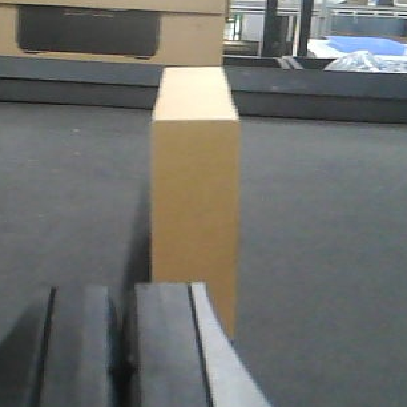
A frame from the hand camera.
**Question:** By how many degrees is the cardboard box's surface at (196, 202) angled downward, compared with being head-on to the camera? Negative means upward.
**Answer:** 19

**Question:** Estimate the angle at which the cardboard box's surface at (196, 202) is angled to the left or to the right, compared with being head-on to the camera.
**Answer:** 6 deg to the right

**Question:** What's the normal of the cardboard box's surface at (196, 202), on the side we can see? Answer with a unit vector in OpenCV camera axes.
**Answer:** x=0.11, y=0.33, z=-0.94

